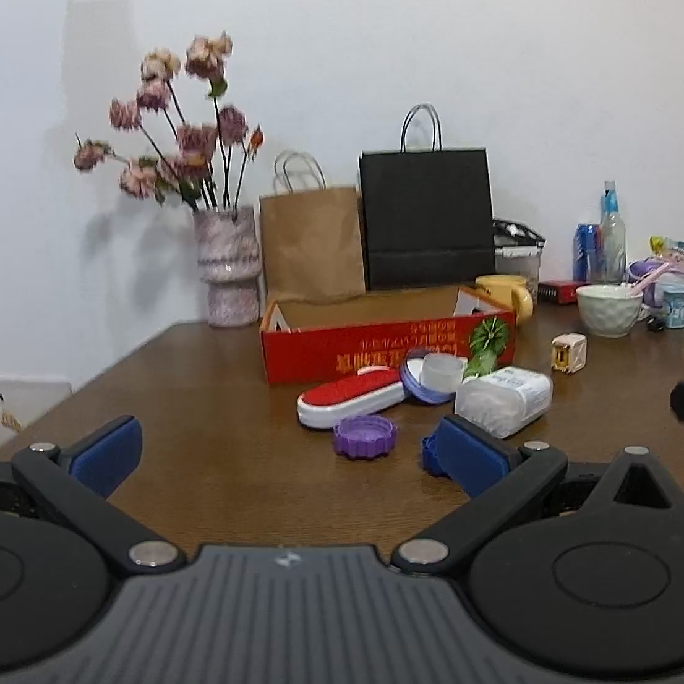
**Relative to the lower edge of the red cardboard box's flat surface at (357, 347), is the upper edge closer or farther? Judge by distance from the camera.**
Closer.

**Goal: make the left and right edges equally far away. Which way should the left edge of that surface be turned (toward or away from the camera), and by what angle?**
Turn it away from the camera by 7°.

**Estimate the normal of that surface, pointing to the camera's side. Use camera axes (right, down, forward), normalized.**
[0.08, 0.31, -0.95]

